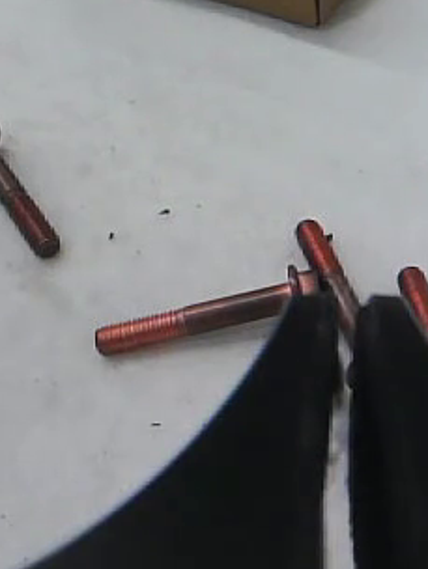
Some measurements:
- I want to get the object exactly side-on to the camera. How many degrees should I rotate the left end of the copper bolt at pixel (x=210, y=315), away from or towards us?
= turn it towards us by 5°
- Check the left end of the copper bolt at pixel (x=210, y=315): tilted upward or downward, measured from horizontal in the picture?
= down
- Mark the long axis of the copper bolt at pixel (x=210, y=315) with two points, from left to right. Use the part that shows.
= (x=95, y=345) and (x=319, y=287)
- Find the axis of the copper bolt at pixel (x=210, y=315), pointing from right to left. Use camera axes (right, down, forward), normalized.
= x=-0.97, y=0.23, z=0.07
